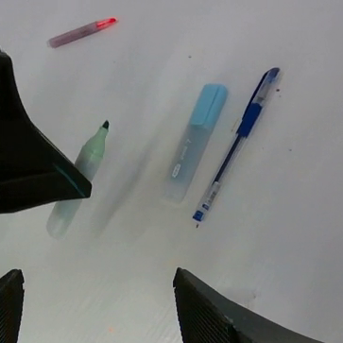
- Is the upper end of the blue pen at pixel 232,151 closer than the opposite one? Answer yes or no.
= no
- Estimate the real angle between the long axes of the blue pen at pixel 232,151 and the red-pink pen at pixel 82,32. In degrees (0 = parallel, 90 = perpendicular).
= 64 degrees
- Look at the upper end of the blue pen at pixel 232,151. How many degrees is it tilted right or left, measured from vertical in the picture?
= 27 degrees right
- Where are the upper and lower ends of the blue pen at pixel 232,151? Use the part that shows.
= 275,67 and 195,225
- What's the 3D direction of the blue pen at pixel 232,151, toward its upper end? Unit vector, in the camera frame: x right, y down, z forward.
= x=0.44, y=-0.88, z=0.19
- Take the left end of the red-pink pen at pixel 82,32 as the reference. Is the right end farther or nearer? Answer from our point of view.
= nearer
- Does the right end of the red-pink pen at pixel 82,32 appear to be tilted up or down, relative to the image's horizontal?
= up
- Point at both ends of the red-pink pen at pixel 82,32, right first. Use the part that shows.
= 117,19 and 48,44
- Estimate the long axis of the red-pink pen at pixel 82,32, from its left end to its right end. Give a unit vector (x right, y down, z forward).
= x=0.94, y=-0.10, z=-0.34
